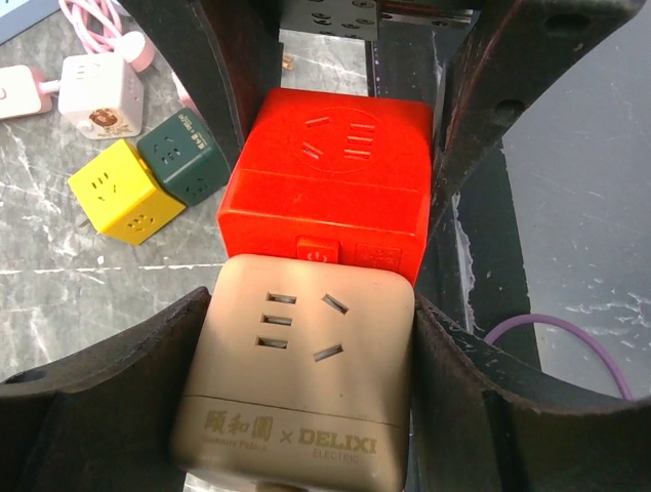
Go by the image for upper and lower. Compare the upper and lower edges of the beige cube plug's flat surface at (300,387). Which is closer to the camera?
lower

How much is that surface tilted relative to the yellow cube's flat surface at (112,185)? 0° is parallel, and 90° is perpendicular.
20°

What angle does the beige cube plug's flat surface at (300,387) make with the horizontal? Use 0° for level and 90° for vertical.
14°

